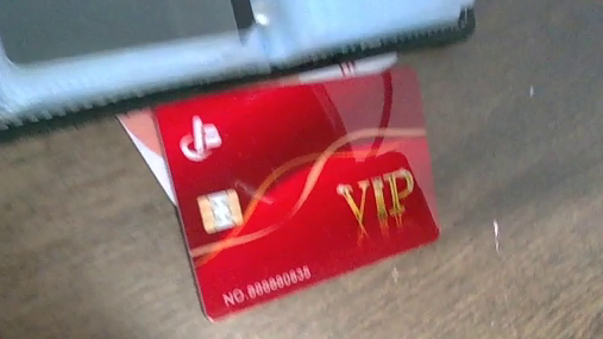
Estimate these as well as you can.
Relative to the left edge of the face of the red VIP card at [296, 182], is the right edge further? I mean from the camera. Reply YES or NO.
YES
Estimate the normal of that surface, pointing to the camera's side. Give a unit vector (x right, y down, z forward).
x=0.56, y=-0.13, z=-0.81
